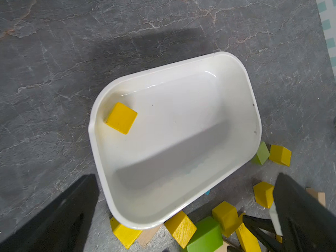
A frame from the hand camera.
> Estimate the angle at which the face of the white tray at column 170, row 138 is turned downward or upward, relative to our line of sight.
6° down
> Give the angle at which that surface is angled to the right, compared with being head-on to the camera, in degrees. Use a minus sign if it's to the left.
23
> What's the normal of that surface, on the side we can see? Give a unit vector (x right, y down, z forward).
(0.38, 0.04, -0.92)
